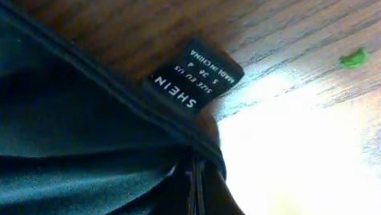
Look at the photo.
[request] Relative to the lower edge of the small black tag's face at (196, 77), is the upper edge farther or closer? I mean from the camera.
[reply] Closer
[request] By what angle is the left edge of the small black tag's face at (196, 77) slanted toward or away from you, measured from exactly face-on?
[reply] 1 degree toward me
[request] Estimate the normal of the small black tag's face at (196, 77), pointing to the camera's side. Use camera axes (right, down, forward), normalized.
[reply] (0.00, 0.59, -0.81)
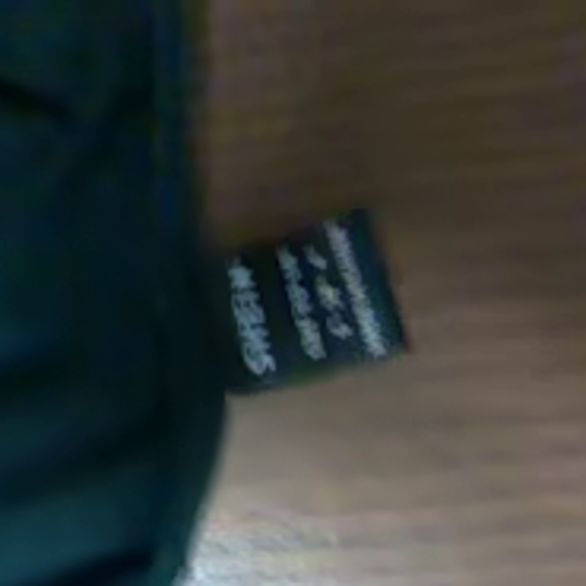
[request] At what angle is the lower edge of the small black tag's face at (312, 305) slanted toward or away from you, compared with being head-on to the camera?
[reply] 2 degrees toward me
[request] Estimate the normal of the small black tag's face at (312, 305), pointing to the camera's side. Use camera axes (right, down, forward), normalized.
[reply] (0.08, -0.04, -1.00)
